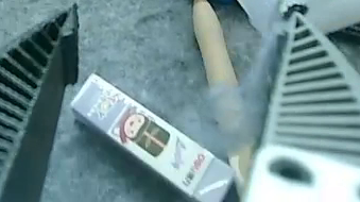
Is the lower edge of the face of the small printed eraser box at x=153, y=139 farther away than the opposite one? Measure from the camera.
No.
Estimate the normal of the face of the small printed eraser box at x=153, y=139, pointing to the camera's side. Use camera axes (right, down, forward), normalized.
(0.05, -0.32, -0.95)
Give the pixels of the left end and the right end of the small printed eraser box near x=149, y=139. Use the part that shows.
x=80, y=90 and x=226, y=193
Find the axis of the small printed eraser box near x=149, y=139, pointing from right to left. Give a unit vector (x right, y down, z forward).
(-0.85, -0.51, 0.13)
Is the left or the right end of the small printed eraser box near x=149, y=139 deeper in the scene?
Left.
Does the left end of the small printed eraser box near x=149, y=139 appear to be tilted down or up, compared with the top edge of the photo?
Up.
